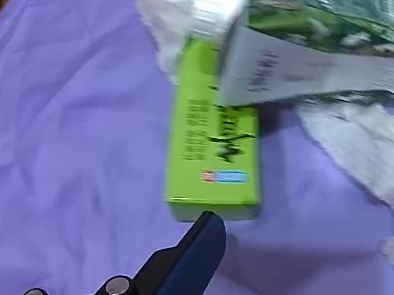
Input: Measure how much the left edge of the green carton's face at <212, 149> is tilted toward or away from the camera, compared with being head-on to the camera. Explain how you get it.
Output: Normal (right, down, forward): [-0.12, -0.40, -0.91]
Result: 5 deg away from the camera
